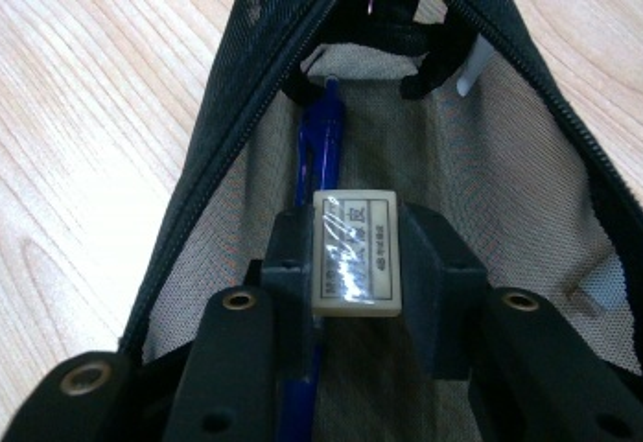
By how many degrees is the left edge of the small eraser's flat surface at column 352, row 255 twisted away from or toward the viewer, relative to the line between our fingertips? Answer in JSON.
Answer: {"direction": "away", "degrees": 2}
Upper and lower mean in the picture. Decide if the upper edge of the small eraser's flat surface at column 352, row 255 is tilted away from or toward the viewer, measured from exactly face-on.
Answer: Away
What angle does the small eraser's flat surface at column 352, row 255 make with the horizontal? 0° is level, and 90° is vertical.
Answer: 12 deg
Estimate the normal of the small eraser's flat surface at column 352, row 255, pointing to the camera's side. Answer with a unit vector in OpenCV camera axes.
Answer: (-0.01, -0.39, -0.92)
